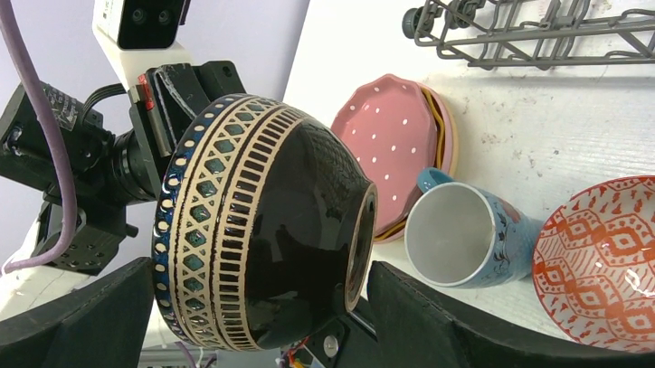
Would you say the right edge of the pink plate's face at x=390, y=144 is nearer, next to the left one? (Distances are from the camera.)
Yes

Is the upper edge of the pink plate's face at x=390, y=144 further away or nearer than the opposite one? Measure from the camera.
Further away

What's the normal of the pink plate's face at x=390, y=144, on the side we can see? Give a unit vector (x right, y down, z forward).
[-0.82, -0.21, -0.54]

